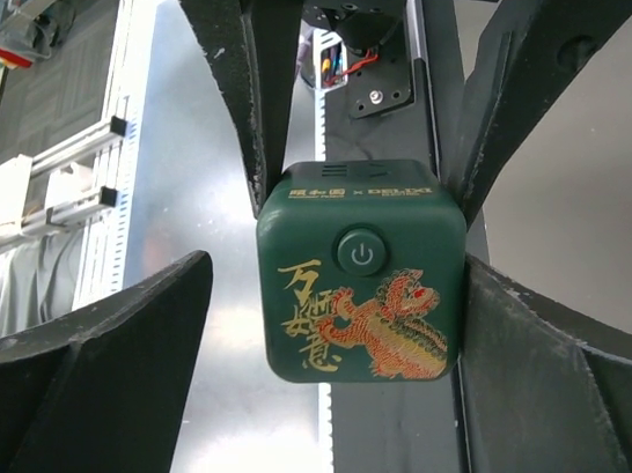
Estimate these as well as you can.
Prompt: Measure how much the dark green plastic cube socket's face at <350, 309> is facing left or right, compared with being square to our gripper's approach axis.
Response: 1° left

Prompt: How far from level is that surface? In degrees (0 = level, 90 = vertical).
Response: 46°

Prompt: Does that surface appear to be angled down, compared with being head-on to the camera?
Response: Yep

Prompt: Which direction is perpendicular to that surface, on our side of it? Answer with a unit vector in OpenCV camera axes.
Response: [-0.06, 0.35, -0.94]

